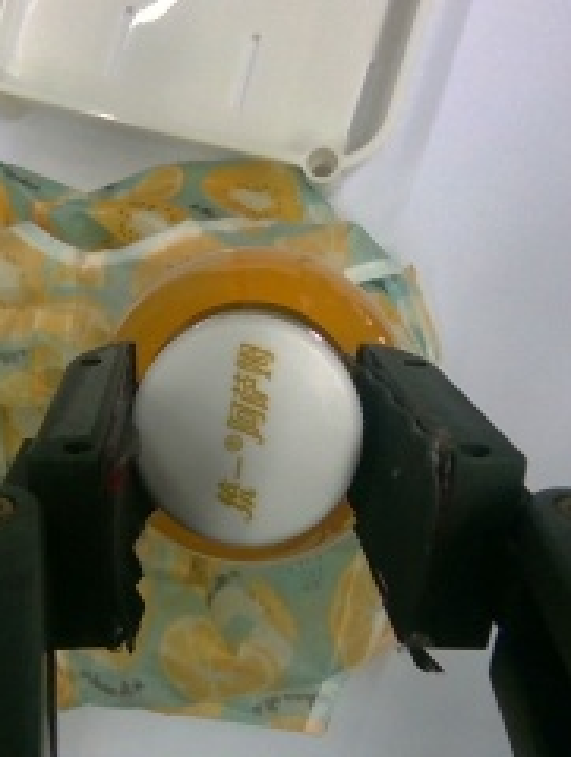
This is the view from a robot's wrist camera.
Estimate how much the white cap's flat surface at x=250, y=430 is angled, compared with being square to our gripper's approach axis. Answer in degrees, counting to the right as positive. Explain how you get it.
Normal (right, down, forward): [0.02, 0.09, -1.00]
Fingers: [-0.14, -0.30, 0.94]
Result: -8
